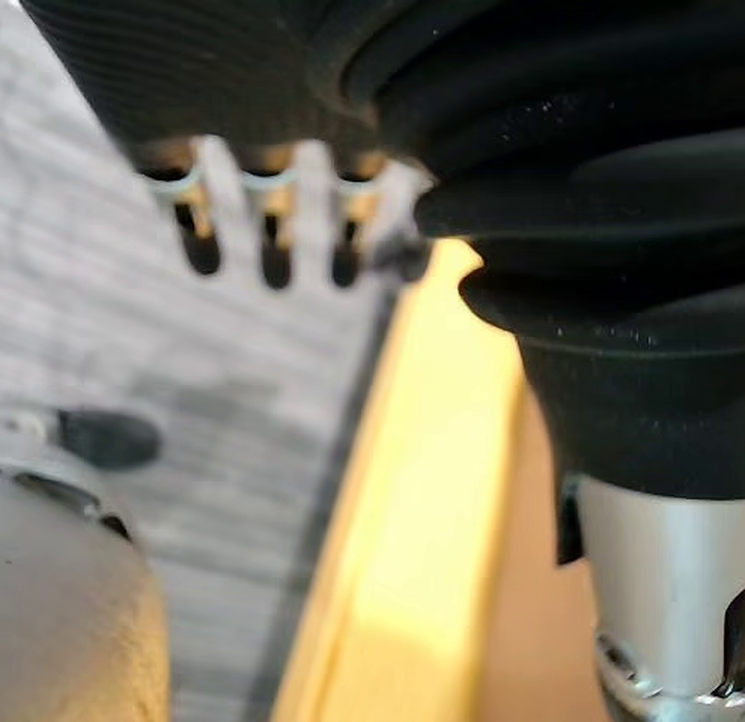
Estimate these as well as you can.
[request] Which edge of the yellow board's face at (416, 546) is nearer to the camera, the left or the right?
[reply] The left edge.
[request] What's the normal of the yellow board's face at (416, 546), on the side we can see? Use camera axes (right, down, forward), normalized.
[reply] [0.47, -0.17, -0.87]
